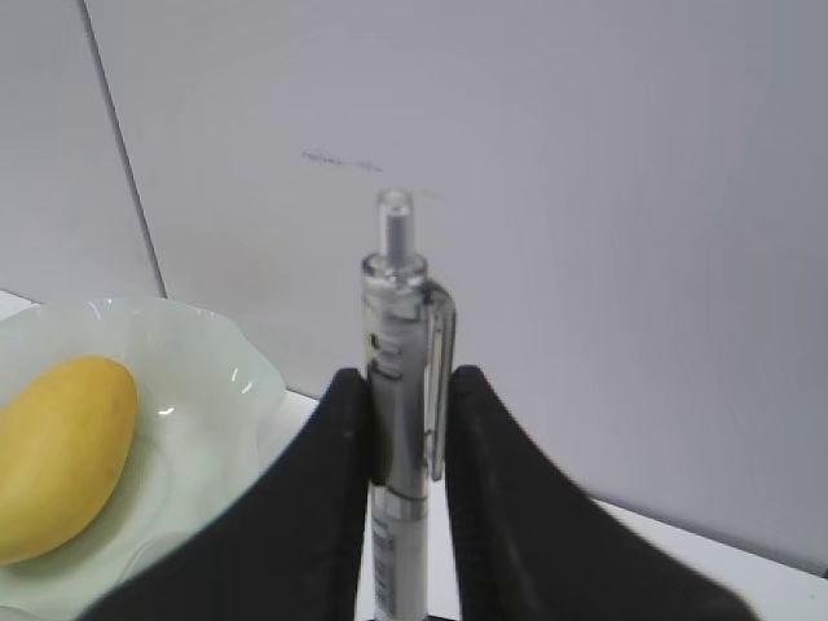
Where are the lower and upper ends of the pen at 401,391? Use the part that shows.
406,620 and 397,189
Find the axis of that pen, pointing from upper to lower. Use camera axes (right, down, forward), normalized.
[0.01, 0.91, 0.42]
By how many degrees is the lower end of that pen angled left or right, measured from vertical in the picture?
Right by 1 deg
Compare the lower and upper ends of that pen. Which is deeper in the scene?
The lower end
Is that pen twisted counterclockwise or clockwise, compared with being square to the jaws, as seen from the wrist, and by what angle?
Counterclockwise by 1 deg
